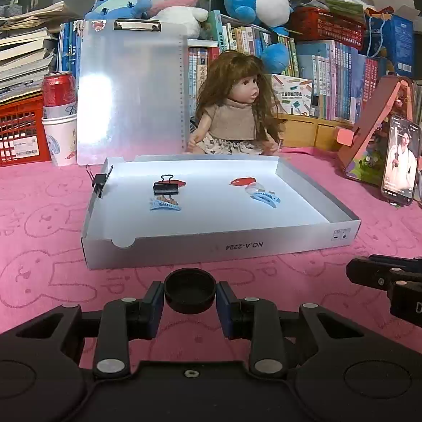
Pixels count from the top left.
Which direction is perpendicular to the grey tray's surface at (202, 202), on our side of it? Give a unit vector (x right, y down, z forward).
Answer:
[0.10, -0.86, -0.50]
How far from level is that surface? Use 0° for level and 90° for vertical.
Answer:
1°.
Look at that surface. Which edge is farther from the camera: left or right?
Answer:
Right.
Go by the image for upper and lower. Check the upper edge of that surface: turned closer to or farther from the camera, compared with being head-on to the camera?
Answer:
Farther.
